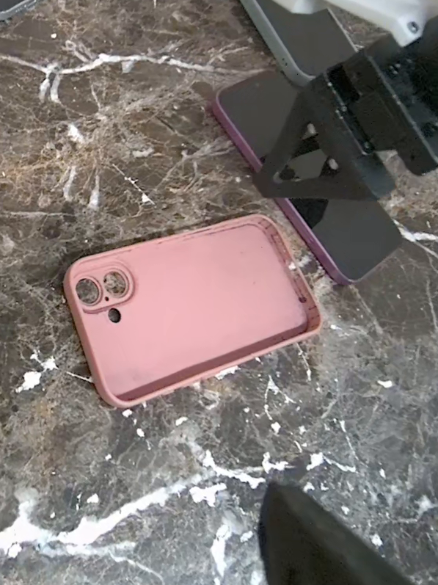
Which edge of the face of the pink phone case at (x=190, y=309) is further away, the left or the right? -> Right
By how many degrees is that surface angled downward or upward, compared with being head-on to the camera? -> 21° up
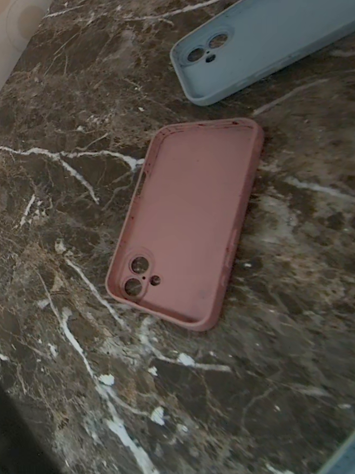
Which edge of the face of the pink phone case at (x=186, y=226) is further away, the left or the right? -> Left
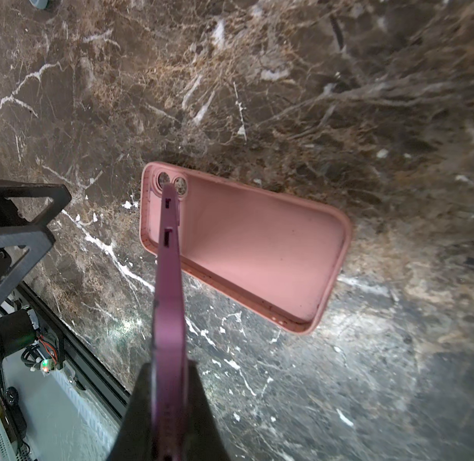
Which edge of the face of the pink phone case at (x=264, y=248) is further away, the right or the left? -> Left
